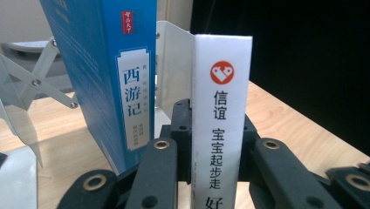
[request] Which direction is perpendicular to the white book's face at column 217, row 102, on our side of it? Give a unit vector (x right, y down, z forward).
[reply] x=-0.05, y=0.32, z=-0.95
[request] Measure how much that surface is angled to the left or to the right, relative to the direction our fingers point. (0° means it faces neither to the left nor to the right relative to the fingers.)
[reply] 3° left
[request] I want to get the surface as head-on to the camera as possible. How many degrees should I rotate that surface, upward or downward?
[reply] turn it 18° up
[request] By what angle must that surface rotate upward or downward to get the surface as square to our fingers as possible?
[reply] turn it 1° up
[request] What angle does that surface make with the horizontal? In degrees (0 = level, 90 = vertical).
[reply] 71°
